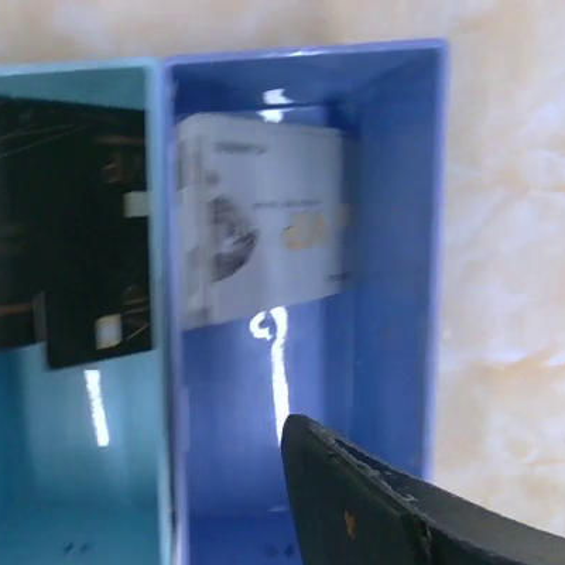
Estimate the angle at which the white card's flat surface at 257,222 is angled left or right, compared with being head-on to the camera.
Right by 48°
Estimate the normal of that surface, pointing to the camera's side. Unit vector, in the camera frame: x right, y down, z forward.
[0.76, 0.08, -0.64]
